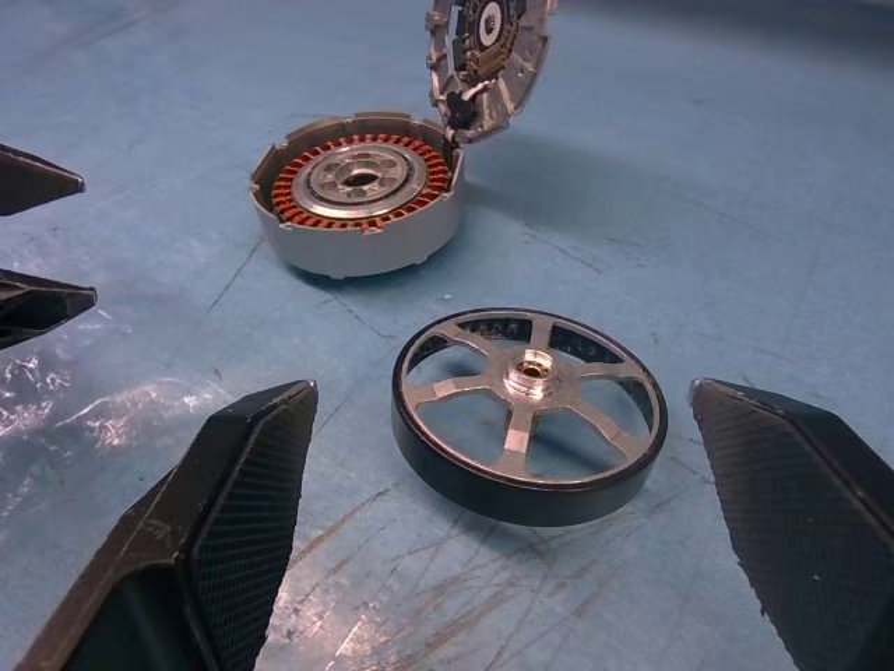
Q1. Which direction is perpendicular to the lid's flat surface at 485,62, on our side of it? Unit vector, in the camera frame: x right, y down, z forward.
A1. x=-0.73, y=0.22, z=-0.65

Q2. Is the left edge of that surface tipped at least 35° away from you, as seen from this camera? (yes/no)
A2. yes

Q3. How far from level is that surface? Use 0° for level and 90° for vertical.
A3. 65°

